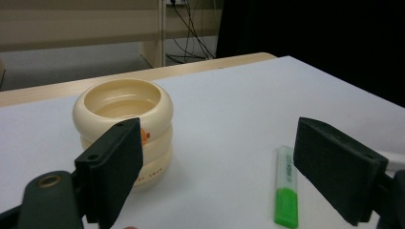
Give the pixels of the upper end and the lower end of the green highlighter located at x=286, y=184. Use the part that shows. x=285, y=146 and x=287, y=227
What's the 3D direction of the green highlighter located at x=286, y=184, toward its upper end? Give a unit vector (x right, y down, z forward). [0.30, -0.55, 0.78]
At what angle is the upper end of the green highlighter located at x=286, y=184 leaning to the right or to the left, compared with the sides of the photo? left by 1°
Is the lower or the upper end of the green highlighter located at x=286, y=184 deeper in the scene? upper
